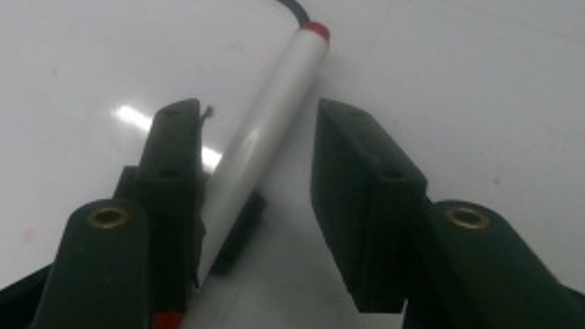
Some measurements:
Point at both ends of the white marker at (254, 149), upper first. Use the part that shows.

(318, 23) and (189, 277)

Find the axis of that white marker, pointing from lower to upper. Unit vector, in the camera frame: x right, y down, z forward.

x=0.37, y=-0.81, z=0.45

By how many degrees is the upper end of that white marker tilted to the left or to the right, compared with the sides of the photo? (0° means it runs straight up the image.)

To the right by 27°

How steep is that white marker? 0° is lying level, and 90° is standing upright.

0°

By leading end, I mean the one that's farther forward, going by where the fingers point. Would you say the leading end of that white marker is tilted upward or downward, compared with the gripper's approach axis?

Upward

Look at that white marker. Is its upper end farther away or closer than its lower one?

Farther away

